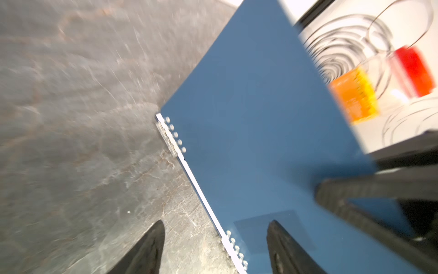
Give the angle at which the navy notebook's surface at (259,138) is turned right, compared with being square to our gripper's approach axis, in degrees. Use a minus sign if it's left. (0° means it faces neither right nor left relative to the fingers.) -30
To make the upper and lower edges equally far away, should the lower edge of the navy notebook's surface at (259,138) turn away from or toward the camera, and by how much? Turn it toward the camera by 18°.
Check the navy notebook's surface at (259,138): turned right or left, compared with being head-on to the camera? Left.
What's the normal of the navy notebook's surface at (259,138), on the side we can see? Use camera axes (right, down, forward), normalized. x=-0.49, y=0.28, z=-0.82
